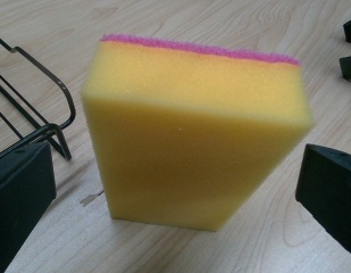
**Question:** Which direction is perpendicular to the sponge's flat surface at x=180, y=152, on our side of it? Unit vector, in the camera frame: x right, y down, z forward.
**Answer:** [-0.06, 0.79, -0.61]

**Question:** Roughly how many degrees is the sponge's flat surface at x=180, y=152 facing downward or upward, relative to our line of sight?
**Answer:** Downward by 56°.

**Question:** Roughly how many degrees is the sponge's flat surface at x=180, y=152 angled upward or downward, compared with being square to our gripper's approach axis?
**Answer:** Downward by 35°.

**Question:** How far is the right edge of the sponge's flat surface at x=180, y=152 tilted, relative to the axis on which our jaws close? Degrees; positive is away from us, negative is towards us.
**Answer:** -7

